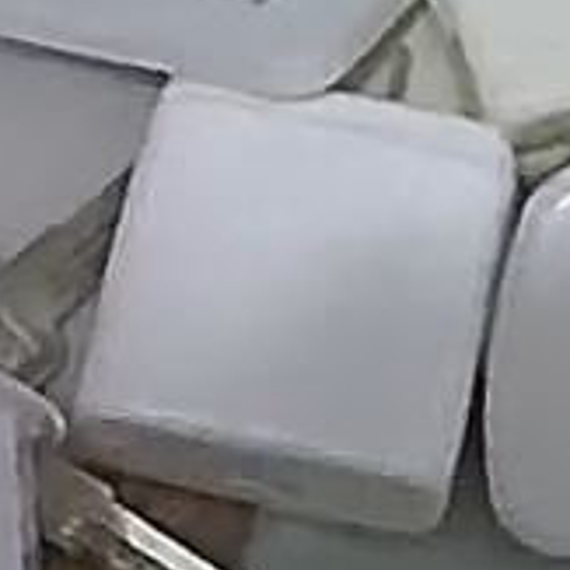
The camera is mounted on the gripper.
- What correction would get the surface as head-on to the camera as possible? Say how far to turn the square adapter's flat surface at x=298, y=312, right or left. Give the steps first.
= Normal (right, down, forward): [-0.03, -0.27, -0.96]
Result: Turn it right by 1 deg
